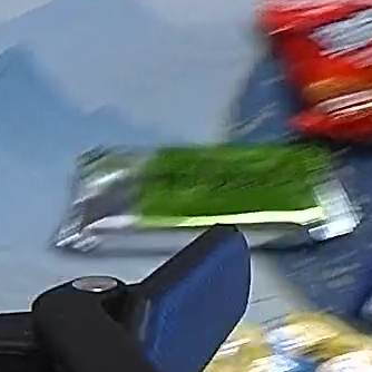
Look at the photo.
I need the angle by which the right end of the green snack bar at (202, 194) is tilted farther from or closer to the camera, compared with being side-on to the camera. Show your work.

Ends: right (354, 184); left (50, 200)
Axis, left to right (right, down, forward): x=1.00, y=-0.06, z=0.01
Result: 2° farther.

